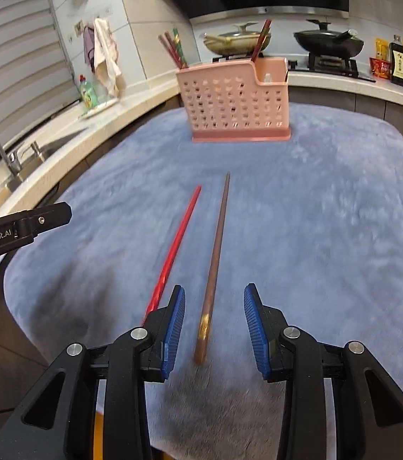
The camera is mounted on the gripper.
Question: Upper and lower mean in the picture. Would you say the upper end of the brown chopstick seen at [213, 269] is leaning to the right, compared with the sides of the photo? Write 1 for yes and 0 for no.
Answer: 1

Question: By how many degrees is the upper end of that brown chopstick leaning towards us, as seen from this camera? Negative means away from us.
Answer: -39

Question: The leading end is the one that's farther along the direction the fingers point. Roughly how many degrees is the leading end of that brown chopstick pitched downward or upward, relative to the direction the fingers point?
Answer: 36 degrees up

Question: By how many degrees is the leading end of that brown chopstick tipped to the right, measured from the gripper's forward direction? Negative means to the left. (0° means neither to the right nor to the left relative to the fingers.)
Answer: 9

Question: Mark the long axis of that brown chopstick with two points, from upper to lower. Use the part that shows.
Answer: [228, 172] and [198, 364]

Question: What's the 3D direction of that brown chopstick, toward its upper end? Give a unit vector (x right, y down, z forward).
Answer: [0.17, -0.74, 0.65]

